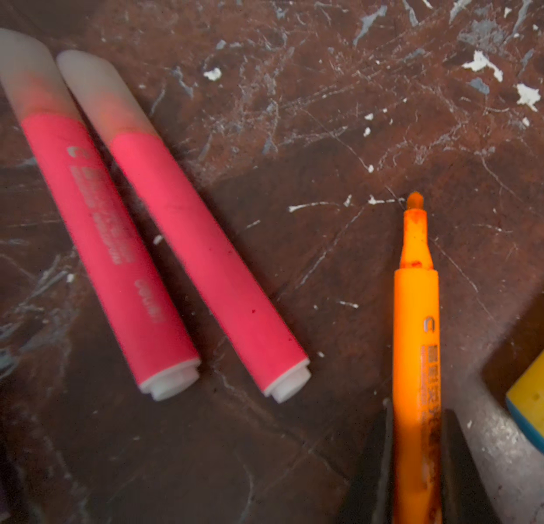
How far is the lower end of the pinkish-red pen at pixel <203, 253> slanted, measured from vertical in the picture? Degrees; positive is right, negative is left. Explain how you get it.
Ends: lower <295, 392>; upper <70, 50>
Result: 33
